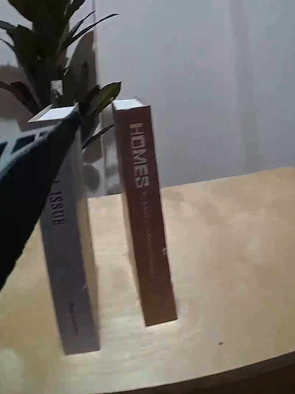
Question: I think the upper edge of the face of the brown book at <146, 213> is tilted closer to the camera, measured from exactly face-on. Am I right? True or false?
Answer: true

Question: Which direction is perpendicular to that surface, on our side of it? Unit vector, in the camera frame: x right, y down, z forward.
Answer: x=0.13, y=0.33, z=-0.94

